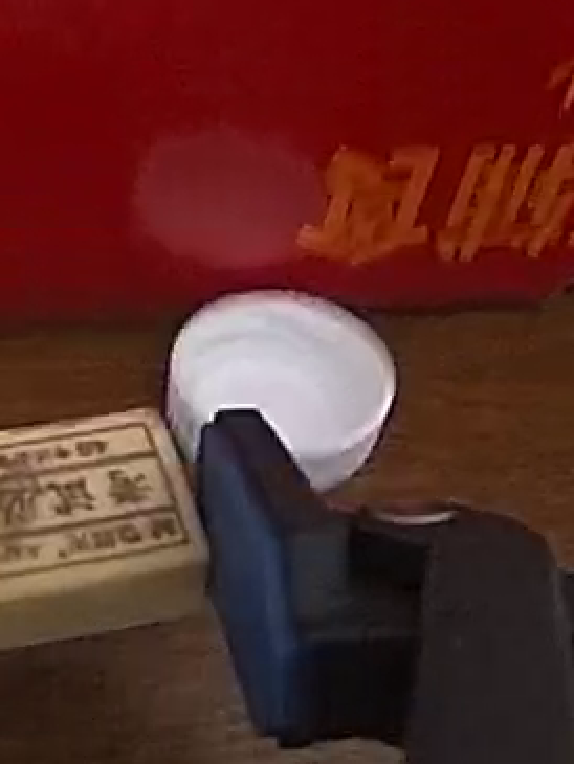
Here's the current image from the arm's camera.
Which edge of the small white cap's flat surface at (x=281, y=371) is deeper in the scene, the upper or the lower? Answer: The upper edge.
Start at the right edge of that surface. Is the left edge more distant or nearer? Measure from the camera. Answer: Nearer.
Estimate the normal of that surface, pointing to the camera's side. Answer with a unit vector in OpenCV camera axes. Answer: (0.21, -0.62, -0.76)
